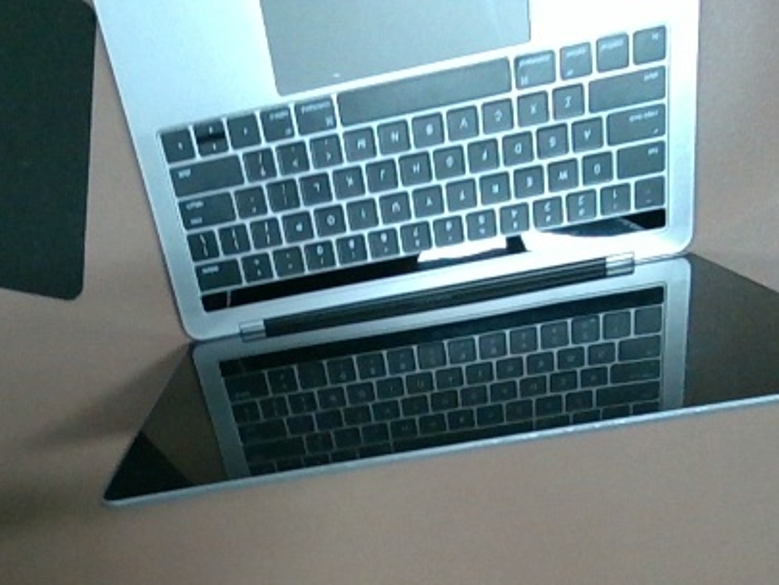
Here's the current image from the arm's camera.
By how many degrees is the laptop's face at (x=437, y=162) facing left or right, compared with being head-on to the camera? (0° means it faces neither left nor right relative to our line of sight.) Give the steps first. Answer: Normal (right, down, forward): [0.08, 0.24, -0.97]
Result: right by 8°
